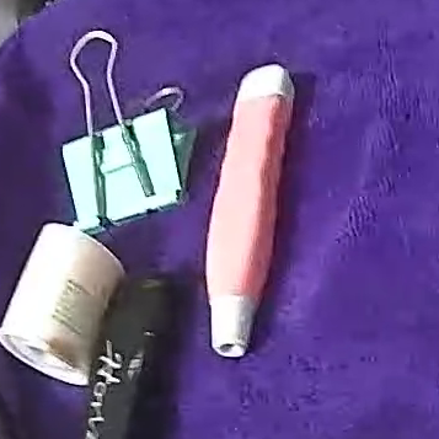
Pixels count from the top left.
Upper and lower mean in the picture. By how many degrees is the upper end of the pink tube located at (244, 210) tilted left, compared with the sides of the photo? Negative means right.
-10
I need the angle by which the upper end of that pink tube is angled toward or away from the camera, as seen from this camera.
Away from the camera by 36 degrees.
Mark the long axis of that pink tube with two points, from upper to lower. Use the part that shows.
(275, 65) and (225, 357)
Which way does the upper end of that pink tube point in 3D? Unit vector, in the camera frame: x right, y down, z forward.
[0.15, -0.81, 0.56]
